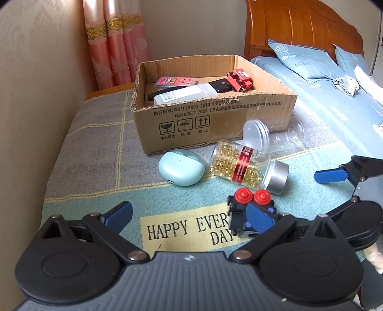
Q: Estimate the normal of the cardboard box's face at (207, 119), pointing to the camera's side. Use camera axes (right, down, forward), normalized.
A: [0.24, 0.69, -0.68]
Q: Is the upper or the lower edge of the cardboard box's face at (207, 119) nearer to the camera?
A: the upper edge
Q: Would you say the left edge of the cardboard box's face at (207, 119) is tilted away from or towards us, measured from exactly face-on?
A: towards us
